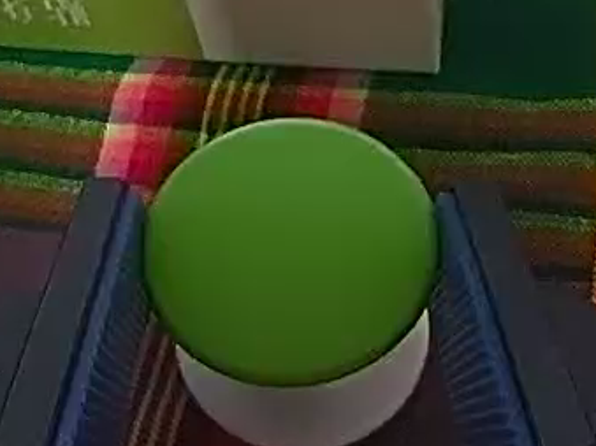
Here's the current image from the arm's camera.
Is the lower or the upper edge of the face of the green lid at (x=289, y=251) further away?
The upper edge

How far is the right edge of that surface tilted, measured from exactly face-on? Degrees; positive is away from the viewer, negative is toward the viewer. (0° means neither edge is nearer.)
-5

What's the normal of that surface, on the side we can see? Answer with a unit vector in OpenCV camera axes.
(-0.07, -0.42, -0.90)

